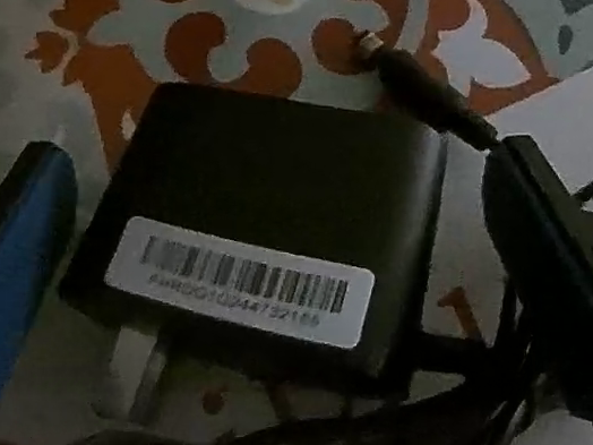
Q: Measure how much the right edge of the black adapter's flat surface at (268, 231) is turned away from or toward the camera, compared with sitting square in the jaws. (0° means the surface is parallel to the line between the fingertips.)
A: toward the camera by 8°
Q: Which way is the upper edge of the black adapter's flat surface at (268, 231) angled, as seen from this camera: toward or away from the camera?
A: away from the camera
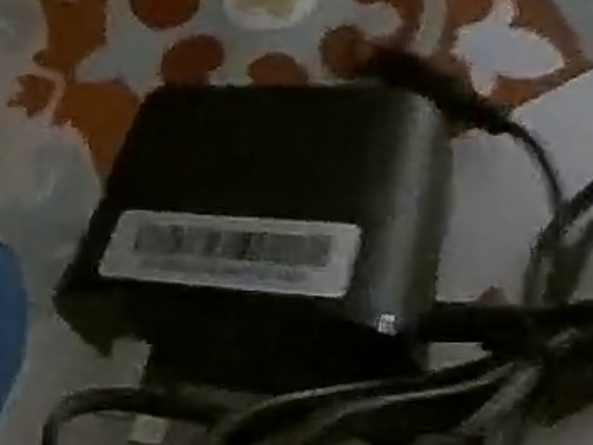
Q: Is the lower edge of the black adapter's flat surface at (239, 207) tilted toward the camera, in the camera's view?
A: yep
